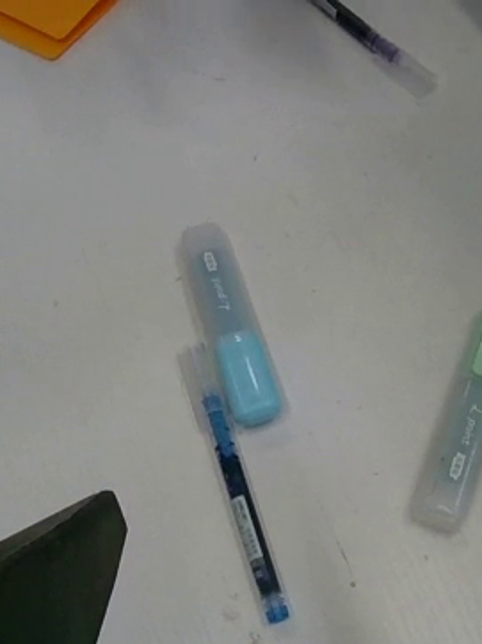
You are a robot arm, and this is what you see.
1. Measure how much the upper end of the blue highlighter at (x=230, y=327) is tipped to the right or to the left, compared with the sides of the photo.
18 degrees to the left
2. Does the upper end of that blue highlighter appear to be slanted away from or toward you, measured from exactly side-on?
Away from me
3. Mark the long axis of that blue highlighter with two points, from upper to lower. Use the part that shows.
(x=197, y=225) and (x=262, y=423)
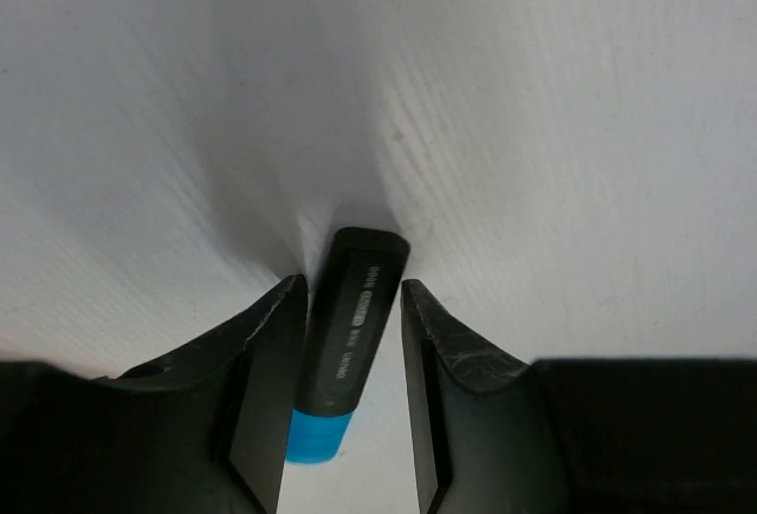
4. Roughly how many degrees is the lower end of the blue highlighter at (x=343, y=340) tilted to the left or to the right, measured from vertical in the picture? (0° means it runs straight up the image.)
14 degrees to the left
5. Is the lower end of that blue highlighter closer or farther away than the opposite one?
Farther away
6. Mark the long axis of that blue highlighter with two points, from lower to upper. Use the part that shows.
(x=310, y=467) and (x=372, y=227)
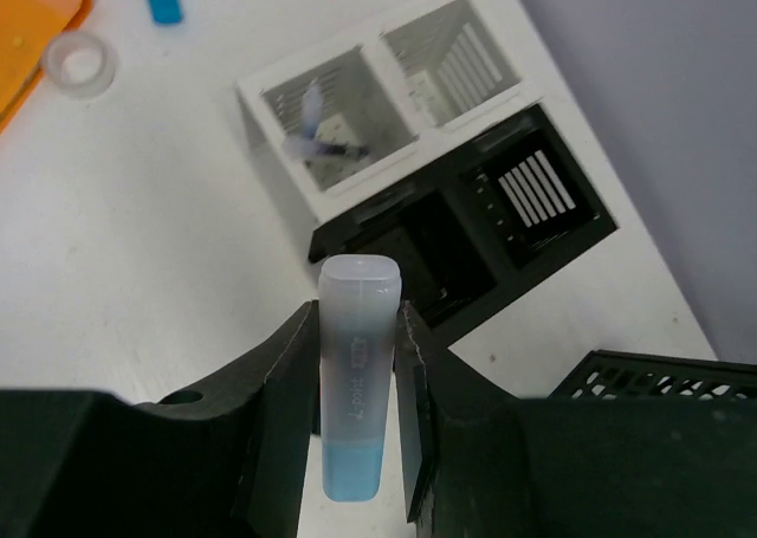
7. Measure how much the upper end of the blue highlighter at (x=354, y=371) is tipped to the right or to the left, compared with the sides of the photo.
3 degrees to the right
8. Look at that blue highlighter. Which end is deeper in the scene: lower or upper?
The lower end
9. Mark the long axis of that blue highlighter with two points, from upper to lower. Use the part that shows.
(x=359, y=254) and (x=348, y=501)
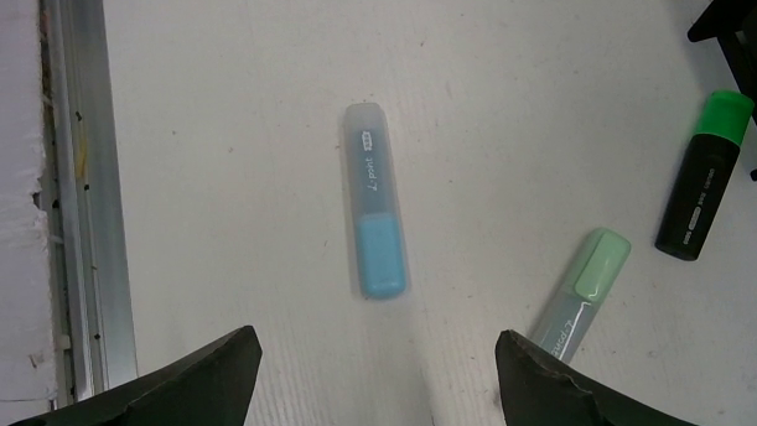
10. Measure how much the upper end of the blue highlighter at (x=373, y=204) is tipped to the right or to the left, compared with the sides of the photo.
8 degrees to the left
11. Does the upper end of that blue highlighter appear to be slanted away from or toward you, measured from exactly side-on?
Away from me
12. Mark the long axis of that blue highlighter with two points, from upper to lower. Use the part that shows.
(x=359, y=103) and (x=385, y=298)
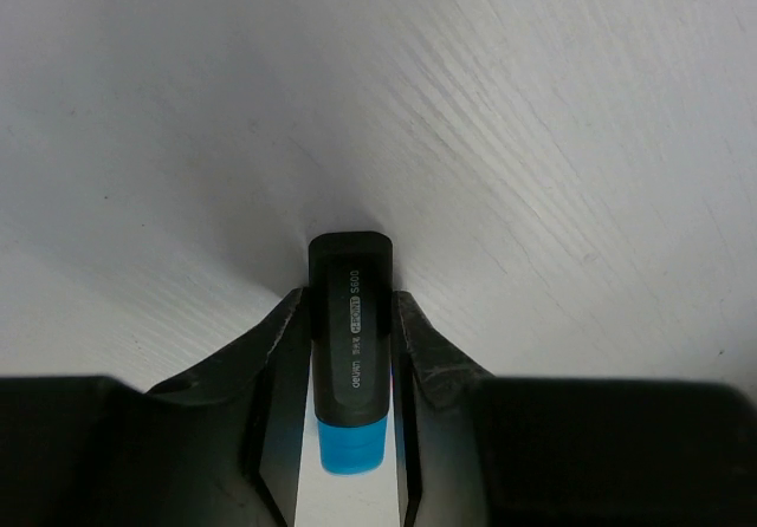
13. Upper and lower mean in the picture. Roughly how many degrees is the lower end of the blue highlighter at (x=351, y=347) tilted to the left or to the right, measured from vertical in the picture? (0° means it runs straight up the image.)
2 degrees to the left
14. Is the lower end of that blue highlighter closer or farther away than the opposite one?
Farther away
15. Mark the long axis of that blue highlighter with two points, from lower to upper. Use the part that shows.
(x=346, y=474) and (x=356, y=231)
